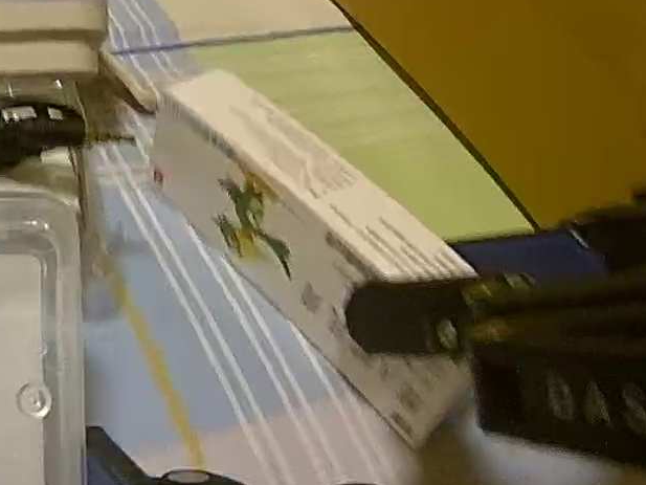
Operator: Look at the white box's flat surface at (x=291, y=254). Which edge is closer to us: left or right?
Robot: the right edge
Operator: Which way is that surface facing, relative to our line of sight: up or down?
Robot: down
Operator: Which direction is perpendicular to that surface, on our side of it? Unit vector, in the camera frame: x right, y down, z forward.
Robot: x=-0.64, y=0.38, z=-0.67
